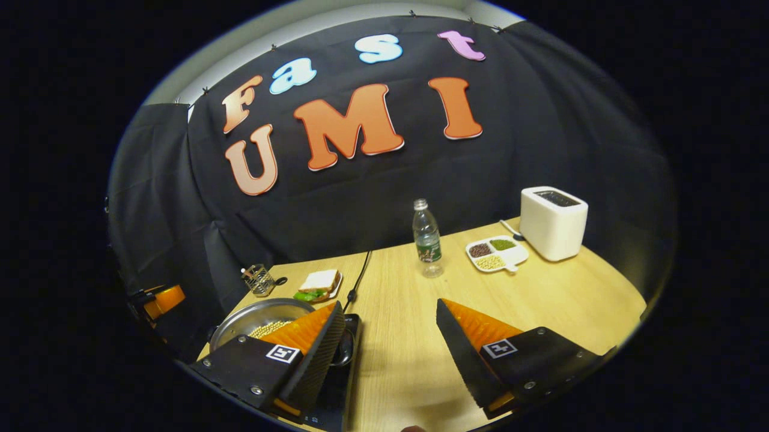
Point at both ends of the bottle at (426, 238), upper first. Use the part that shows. (419, 198) and (432, 277)
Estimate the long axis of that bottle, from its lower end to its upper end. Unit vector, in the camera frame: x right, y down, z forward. x=-0.19, y=-0.97, z=-0.12
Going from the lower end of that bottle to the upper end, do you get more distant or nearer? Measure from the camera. nearer
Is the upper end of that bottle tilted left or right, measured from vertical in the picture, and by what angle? left by 9 deg
